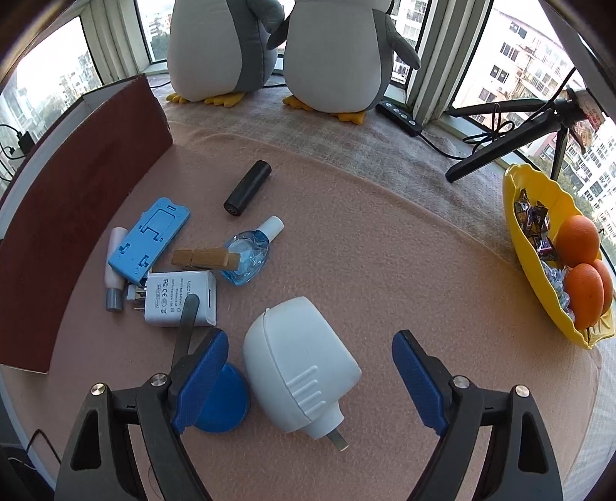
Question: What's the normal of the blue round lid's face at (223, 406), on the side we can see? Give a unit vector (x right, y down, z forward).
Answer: (0.16, -0.37, -0.92)

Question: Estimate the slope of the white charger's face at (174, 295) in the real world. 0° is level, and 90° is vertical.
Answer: 4 degrees

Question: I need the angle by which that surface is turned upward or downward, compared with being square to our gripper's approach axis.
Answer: 36 degrees up

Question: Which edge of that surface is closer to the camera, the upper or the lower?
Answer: lower

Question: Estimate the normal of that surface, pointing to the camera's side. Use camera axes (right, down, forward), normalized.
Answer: (0.10, -0.42, -0.90)

